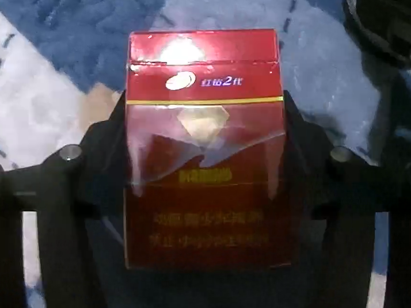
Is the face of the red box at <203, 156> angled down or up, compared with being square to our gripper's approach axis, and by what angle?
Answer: up by 41 degrees
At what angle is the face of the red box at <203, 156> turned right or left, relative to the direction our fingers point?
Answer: left by 2 degrees
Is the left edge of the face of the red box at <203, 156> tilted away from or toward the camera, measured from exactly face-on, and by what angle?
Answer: away from the camera by 1 degree
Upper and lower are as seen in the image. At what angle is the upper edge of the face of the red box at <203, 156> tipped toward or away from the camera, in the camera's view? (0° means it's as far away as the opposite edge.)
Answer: 0 degrees
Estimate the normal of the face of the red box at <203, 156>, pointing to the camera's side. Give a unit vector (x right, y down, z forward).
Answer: x=-0.02, y=0.00, z=-1.00
